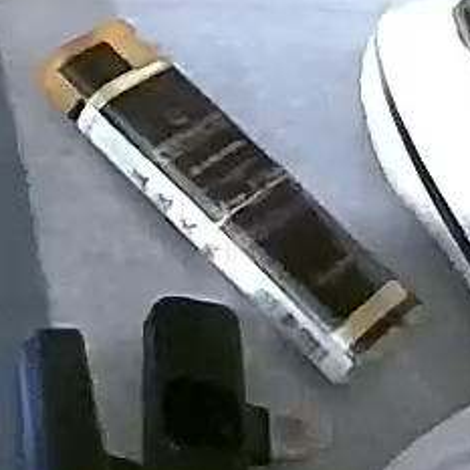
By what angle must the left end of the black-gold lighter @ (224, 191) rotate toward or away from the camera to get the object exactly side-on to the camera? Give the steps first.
Ends: left (67, 38); right (380, 344)
Axis, right to left (right, down, forward): x=-0.69, y=-0.68, z=0.24
Result: turn it 16 degrees toward the camera
